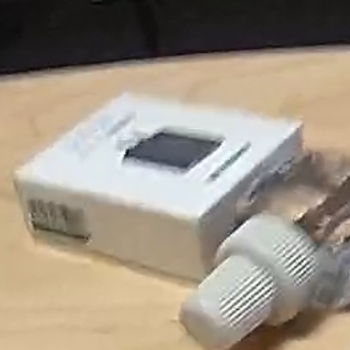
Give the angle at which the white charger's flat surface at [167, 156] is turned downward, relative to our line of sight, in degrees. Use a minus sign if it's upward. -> -59
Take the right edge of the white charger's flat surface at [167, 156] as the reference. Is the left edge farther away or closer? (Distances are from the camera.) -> farther away
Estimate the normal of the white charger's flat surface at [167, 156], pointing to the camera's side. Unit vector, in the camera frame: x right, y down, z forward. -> x=-0.20, y=-0.83, z=-0.52
